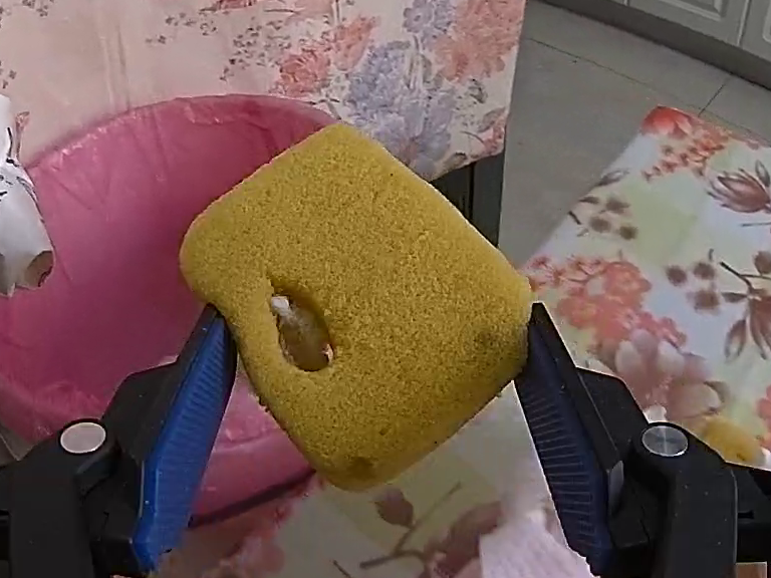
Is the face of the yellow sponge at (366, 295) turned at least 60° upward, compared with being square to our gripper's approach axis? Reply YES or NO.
NO
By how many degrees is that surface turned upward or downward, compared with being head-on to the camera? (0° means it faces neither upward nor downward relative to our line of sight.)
up by 14°
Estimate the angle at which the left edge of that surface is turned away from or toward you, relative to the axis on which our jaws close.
away by 3°
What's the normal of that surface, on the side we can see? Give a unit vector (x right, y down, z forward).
(-0.03, -0.25, -0.97)
